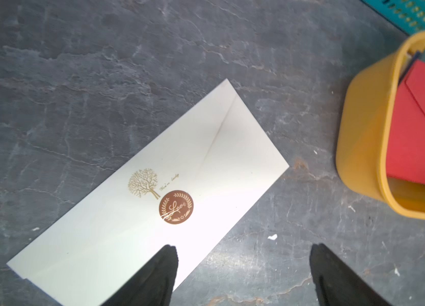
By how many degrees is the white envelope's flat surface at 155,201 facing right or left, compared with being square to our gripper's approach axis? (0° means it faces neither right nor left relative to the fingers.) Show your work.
Normal (right, down, forward): (0.12, 0.03, -0.99)
Fingers: (0.15, -0.45, 0.88)
Result: 19 degrees right

